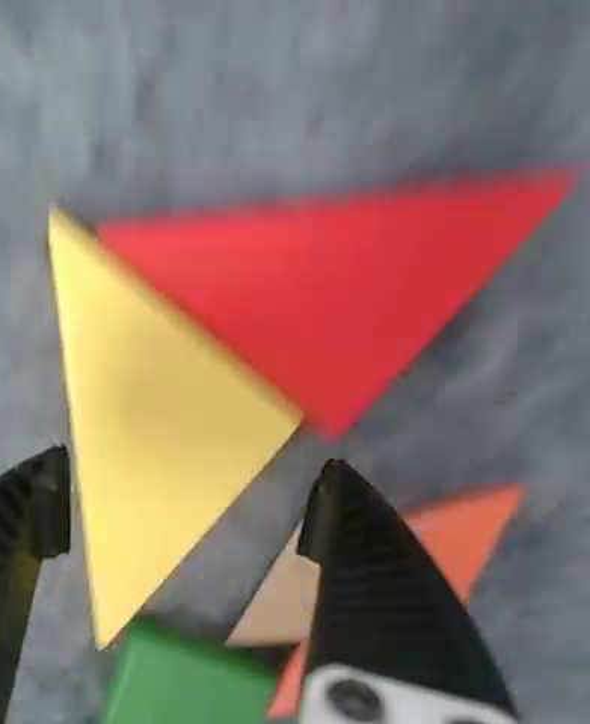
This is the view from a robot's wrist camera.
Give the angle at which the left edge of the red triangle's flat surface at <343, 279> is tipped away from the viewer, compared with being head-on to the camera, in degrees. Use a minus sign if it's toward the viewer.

-17

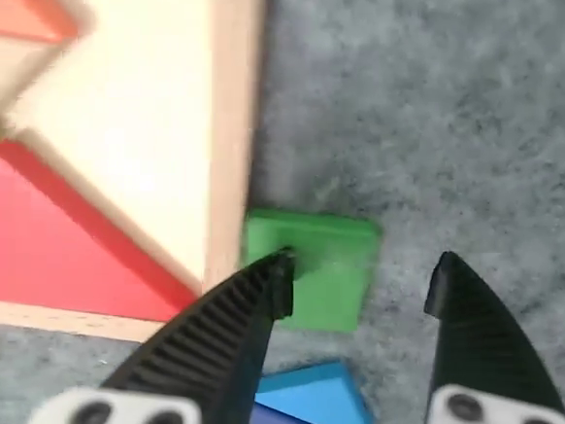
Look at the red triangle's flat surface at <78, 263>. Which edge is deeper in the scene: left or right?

left

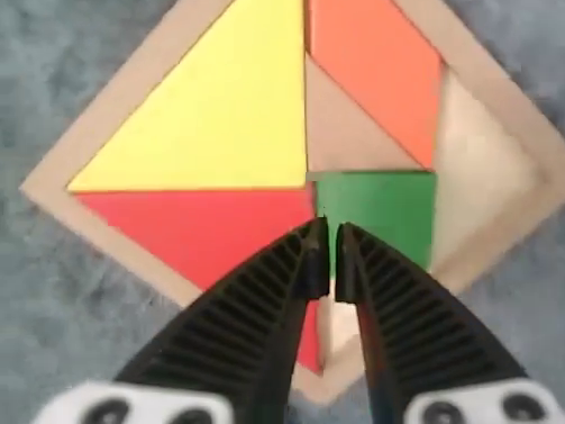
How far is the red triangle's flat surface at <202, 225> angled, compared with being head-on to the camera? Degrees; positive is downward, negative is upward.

26

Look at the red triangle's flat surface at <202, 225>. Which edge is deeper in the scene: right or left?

left

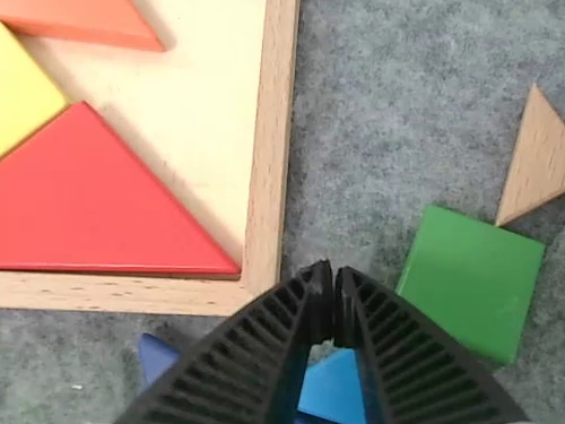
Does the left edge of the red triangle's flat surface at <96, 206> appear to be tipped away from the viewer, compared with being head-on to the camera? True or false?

true

